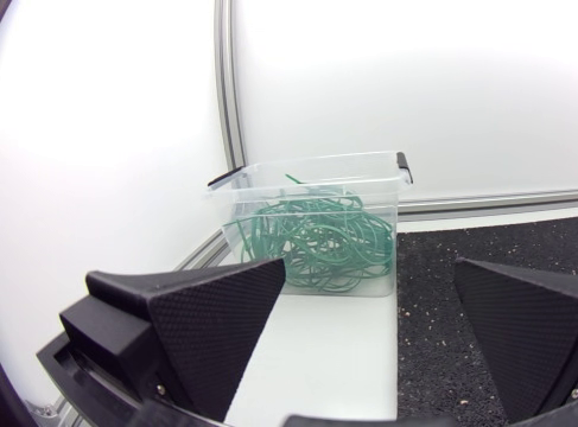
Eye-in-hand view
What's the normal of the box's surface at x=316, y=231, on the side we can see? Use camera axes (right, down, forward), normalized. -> [-0.35, 0.50, -0.79]
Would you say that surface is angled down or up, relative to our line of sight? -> Down.
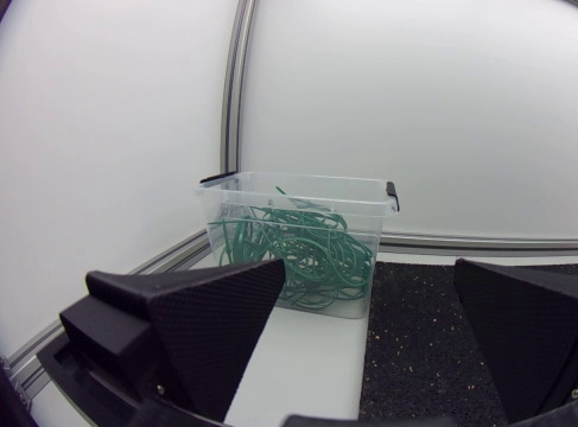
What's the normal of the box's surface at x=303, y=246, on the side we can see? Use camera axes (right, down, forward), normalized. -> [-0.36, 0.37, -0.85]
